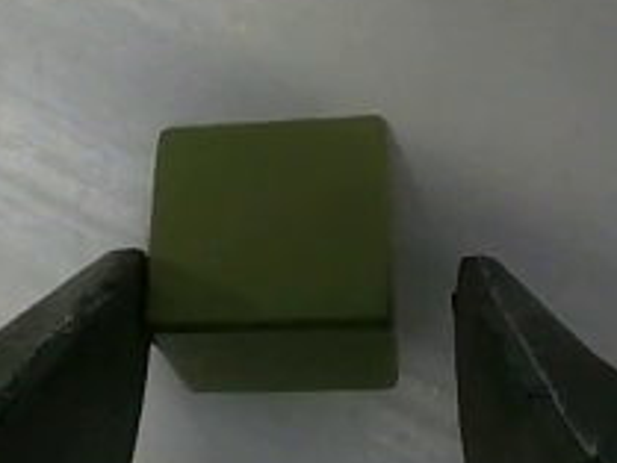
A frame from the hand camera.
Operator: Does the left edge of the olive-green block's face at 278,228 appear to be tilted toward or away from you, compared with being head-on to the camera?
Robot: away
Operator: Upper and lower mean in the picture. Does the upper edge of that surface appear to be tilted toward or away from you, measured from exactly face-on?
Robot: away
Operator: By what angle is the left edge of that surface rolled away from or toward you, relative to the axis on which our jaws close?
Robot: away by 5°
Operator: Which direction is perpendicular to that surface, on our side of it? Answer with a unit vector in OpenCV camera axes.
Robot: [-0.12, -0.26, -0.96]
